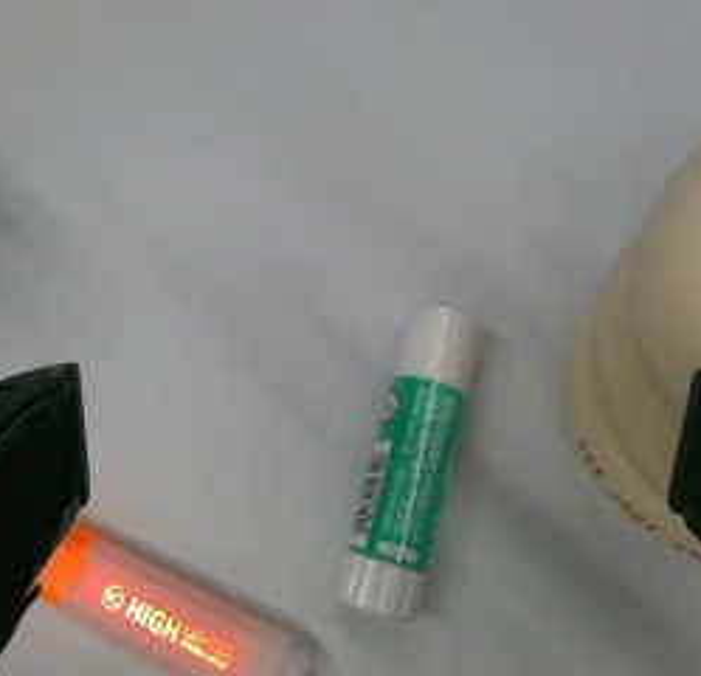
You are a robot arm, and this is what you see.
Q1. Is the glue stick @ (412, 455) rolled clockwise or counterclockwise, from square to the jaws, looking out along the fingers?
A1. CW.

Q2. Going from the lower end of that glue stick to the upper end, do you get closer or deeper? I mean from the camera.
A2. Deeper.

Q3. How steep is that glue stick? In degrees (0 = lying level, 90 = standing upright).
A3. 1 deg.

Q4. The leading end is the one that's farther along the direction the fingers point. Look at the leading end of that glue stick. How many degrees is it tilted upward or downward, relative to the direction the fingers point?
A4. Up by 53 deg.

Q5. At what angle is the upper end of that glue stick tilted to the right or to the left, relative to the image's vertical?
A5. Right by 14 deg.

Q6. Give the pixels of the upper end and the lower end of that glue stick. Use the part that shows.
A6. (449, 307) and (372, 612)

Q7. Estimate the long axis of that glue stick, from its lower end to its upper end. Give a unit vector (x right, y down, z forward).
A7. (0.27, -0.90, 0.33)

